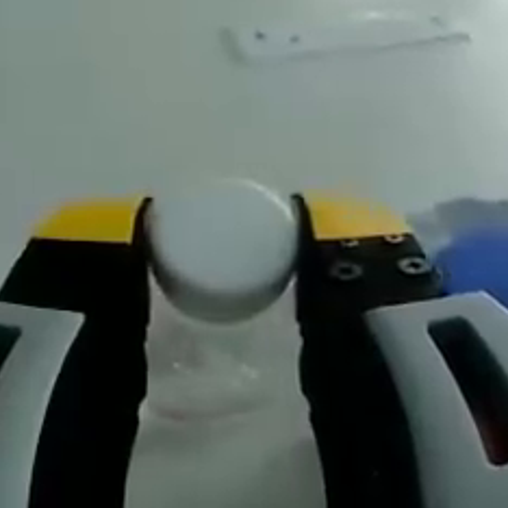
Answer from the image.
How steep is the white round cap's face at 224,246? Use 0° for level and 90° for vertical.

23 degrees

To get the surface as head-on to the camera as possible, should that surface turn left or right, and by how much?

turn it 5 degrees right

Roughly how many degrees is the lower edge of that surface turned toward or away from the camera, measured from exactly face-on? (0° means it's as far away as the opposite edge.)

8 degrees toward

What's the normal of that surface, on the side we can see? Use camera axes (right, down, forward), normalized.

(-0.03, -0.11, -0.99)

